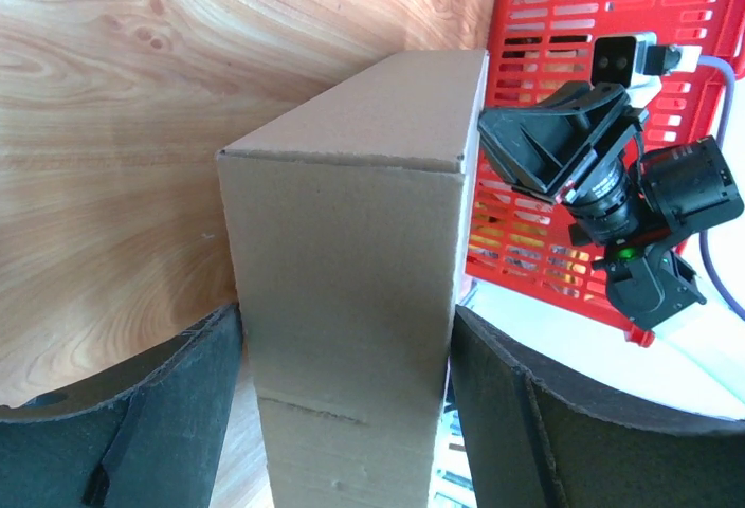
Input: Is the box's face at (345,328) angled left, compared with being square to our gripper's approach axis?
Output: yes
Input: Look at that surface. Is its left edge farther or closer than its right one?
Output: farther
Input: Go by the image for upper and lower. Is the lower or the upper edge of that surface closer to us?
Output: upper
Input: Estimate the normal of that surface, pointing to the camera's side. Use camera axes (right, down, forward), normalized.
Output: x=-0.21, y=0.48, z=-0.86
